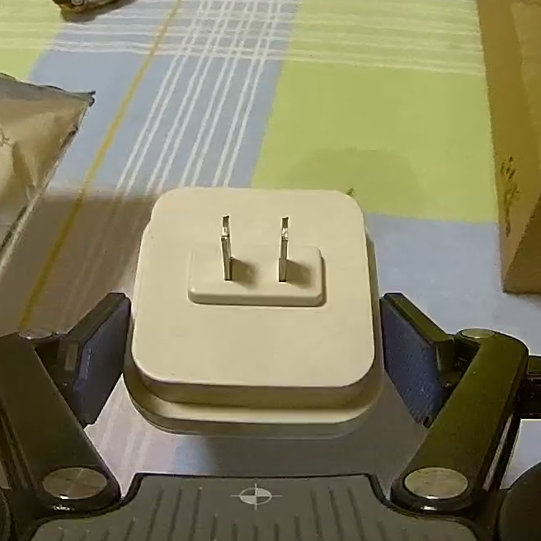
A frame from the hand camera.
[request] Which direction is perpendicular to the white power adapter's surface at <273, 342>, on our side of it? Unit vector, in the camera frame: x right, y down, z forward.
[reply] (-0.01, -0.53, -0.85)
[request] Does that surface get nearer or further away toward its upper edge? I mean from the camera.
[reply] Further away
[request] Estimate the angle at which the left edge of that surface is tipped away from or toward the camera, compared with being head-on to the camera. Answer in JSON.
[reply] {"direction": "none", "degrees": 0}
